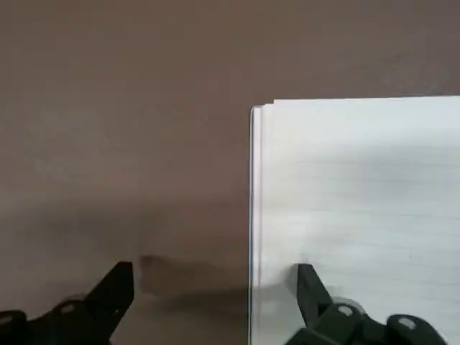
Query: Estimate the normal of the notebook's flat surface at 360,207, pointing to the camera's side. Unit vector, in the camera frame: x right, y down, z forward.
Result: x=-0.13, y=0.03, z=-0.99
